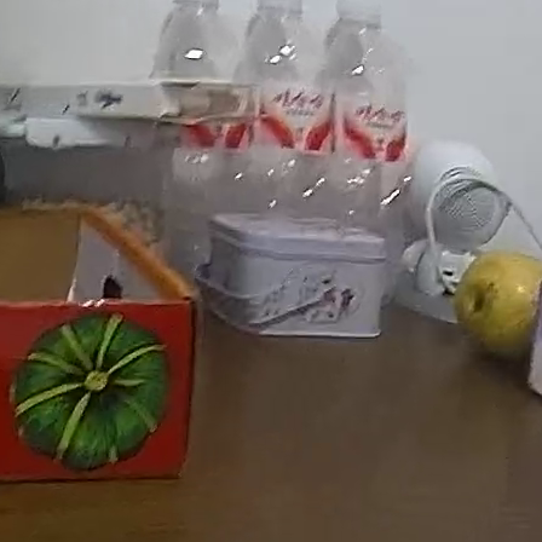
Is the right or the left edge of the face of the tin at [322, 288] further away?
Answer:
Right.
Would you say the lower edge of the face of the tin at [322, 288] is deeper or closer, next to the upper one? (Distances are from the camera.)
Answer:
Deeper.
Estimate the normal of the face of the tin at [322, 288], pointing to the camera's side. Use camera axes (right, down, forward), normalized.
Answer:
[0.45, 0.15, -0.88]
